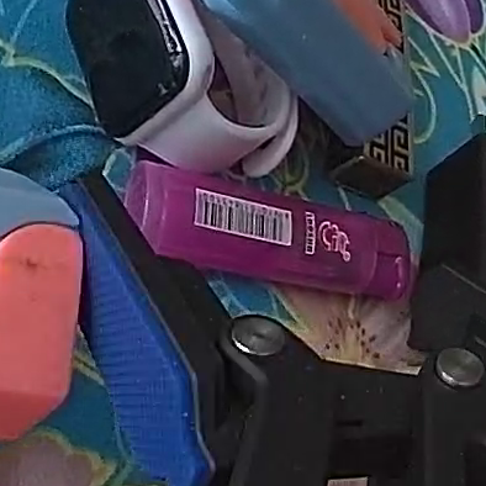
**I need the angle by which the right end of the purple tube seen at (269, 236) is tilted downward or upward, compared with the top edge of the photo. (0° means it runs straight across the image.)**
downward by 13 deg

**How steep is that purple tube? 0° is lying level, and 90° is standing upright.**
1 deg

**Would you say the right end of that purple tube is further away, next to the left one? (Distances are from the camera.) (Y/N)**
Y

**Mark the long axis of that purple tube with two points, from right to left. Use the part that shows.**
(415, 267) and (122, 201)

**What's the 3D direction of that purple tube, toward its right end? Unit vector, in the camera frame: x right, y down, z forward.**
(0.82, 0.21, 0.53)

